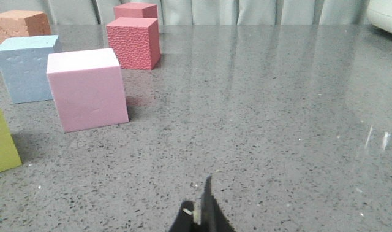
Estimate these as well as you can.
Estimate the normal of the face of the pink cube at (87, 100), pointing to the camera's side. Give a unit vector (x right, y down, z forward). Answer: (0.35, 0.44, -0.82)
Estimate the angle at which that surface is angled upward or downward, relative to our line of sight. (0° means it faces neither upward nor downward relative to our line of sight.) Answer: downward by 23°
